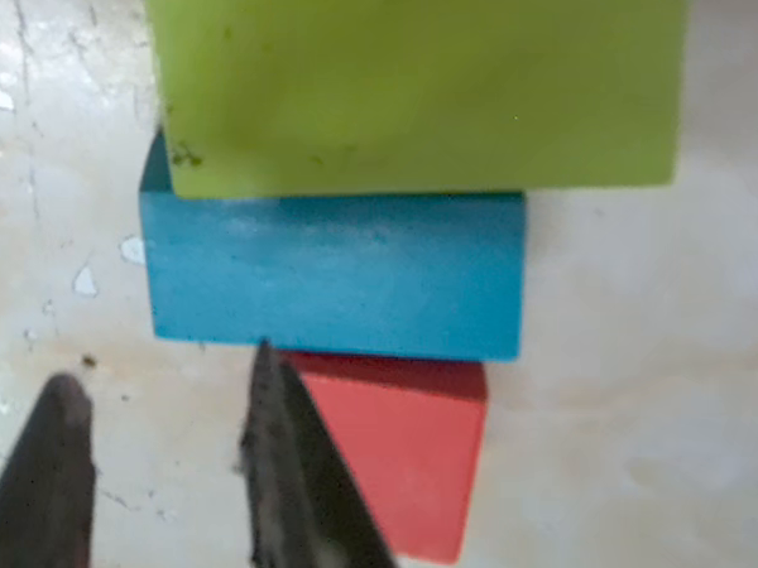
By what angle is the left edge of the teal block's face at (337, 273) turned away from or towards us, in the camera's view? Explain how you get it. Normal (right, down, forward): [0.04, 0.63, -0.77]
Result: 0°
